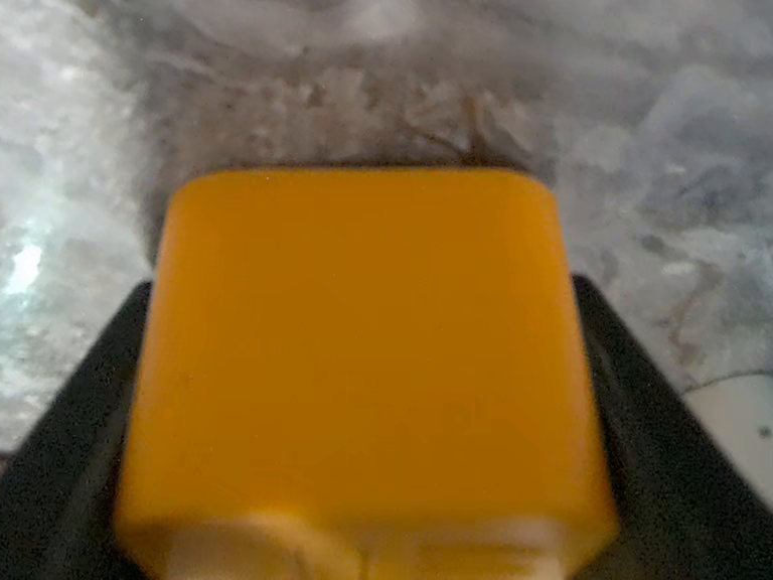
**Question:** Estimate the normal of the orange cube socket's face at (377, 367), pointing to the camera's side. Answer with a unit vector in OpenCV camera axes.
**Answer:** x=0.06, y=-0.15, z=-0.99

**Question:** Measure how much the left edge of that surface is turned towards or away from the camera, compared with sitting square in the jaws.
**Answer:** Towards the camera by 2°.

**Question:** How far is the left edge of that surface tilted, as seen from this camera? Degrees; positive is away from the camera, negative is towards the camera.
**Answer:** -3

